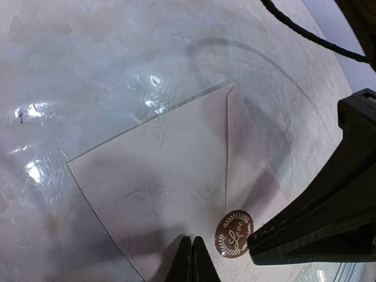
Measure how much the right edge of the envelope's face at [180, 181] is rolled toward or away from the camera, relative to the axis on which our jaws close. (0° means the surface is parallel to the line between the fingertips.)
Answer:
31 degrees away from the camera
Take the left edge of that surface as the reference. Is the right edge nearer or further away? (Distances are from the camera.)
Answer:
Further away
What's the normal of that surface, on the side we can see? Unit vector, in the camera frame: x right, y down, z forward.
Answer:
[0.50, -0.22, -0.84]
